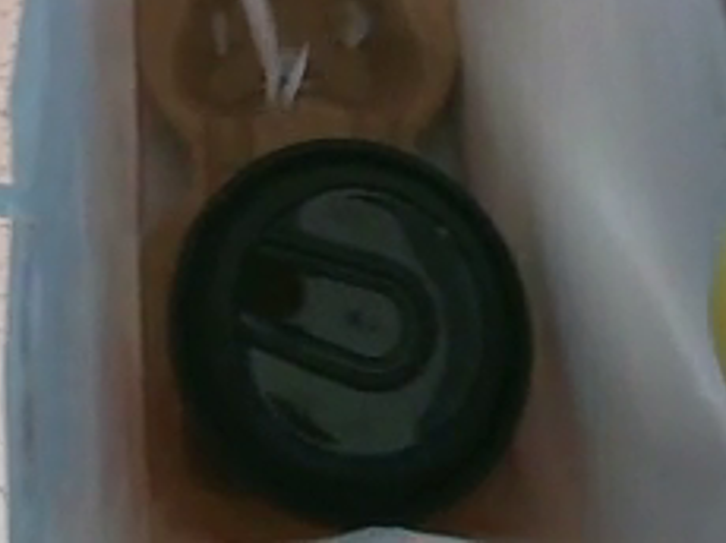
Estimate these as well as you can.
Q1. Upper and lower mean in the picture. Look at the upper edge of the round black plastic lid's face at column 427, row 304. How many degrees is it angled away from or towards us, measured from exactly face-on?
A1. 5° away

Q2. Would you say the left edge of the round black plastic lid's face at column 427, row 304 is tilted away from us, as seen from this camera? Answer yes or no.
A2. no

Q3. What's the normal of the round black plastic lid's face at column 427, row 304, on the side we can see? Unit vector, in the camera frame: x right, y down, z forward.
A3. [0.18, -0.10, -0.98]

